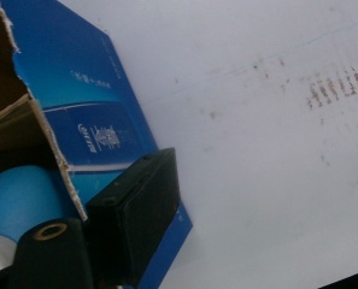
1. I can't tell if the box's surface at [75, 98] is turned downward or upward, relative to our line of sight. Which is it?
upward
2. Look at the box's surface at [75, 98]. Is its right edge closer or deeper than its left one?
deeper
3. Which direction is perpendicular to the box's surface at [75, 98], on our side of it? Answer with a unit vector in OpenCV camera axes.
(0.90, -0.36, -0.24)
